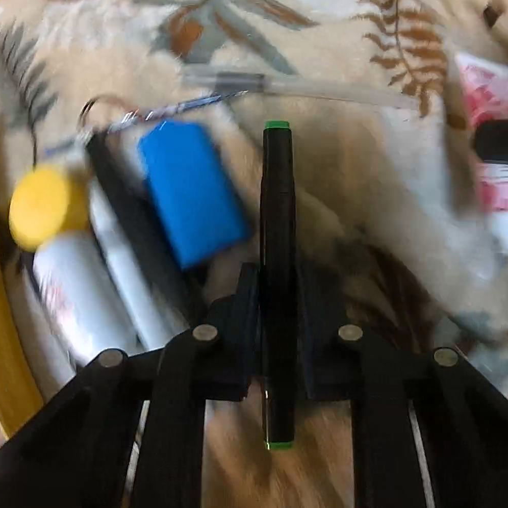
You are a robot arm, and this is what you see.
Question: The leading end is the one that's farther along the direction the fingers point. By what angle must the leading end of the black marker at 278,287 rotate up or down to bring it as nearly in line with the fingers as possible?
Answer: Turn it 54° down.

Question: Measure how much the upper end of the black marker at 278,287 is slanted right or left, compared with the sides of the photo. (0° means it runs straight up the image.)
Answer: 0°.

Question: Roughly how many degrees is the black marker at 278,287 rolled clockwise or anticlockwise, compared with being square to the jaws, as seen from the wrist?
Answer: 1° anticlockwise.

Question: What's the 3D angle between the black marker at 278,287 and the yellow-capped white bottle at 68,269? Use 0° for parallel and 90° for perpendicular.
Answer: 32°.

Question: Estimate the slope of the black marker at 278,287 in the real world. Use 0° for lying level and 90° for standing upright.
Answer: 0°.

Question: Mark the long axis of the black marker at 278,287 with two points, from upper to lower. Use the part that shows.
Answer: 277,121 and 279,449

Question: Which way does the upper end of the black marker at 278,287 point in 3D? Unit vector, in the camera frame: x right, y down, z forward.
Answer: [0.01, -0.99, 0.15]

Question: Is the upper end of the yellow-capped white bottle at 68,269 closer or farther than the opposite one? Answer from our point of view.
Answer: Farther.

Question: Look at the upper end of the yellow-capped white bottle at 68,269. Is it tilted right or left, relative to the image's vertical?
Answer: Left.

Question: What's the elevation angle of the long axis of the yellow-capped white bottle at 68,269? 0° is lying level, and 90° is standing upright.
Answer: 4°.

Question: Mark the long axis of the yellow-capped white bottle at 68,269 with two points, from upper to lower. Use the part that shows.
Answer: 37,168 and 115,365

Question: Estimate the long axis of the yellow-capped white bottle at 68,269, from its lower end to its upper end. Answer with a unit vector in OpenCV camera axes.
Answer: [-0.52, -0.85, 0.08]

